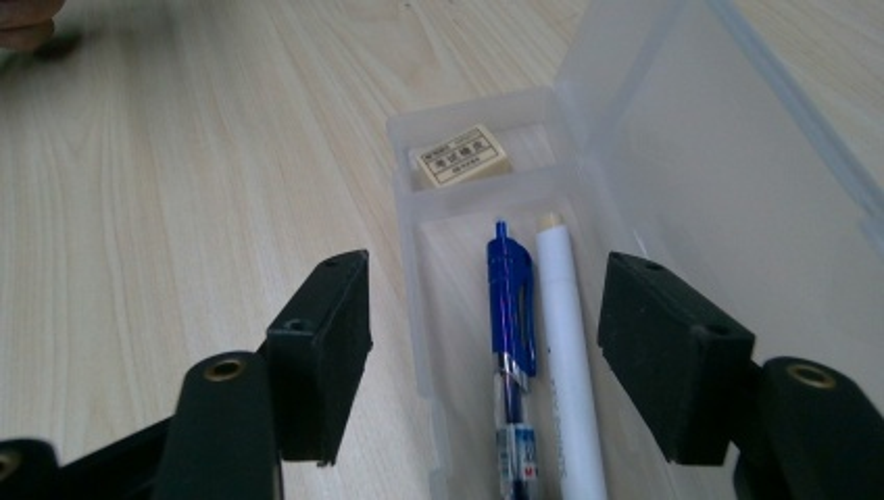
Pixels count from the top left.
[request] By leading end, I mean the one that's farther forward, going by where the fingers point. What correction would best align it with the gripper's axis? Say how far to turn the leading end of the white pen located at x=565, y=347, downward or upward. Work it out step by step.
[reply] Ends: upper x=547, y=214; lower x=585, y=498
Axis, lower to upper (right, down, forward): (0.00, -0.88, 0.48)
Fingers: (-0.01, -0.31, 0.95)
Result: Turn it 43° downward.
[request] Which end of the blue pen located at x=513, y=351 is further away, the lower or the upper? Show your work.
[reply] Ends: upper x=509, y=221; lower x=516, y=499
Axis, lower to upper (right, down, forward): (0.05, -0.87, 0.49)
Result: The upper end.
